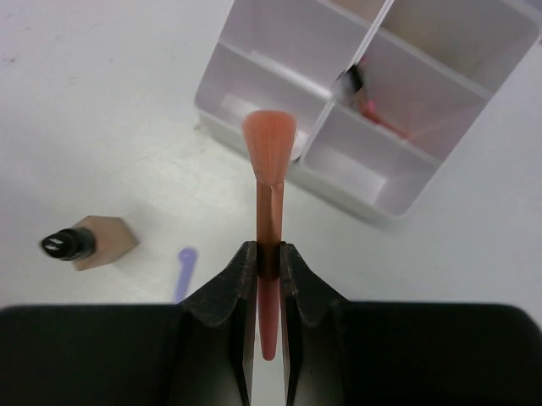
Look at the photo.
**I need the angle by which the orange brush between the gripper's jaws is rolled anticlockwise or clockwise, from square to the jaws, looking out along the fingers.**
clockwise by 1°

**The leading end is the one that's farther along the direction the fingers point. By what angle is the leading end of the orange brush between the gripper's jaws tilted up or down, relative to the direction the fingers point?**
up by 54°

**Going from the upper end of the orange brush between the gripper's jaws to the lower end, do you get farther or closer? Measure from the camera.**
farther

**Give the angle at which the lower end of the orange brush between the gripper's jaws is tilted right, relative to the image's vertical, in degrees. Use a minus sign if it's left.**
0

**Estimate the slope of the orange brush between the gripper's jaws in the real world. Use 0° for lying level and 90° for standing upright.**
17°

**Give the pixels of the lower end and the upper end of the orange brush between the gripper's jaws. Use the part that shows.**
x=268, y=359 and x=270, y=110

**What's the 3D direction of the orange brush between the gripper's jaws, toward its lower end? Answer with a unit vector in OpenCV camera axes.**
(-0.01, 0.97, 0.23)

